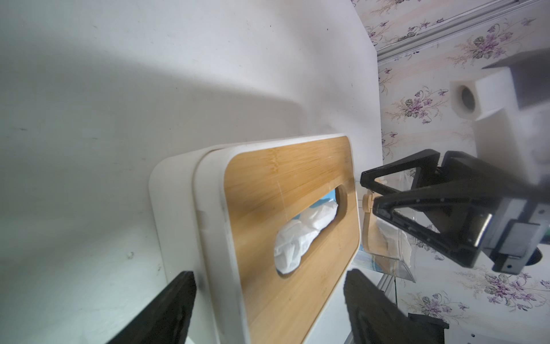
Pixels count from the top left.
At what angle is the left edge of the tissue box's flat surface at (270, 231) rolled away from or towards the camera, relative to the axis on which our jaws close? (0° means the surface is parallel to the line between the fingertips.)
towards by 51 degrees
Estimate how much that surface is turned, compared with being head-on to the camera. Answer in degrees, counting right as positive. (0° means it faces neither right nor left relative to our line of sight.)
51
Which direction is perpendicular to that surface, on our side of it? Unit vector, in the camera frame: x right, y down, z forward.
x=0.79, y=-0.05, z=-0.61
